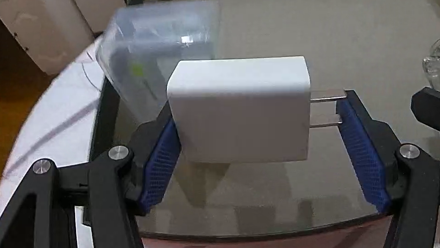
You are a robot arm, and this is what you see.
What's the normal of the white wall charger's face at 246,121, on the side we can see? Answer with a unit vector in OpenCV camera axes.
x=-0.14, y=0.58, z=-0.80

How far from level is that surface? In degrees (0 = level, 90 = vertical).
59°

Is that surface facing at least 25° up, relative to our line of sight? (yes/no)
no

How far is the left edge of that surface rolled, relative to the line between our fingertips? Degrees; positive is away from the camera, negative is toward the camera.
1

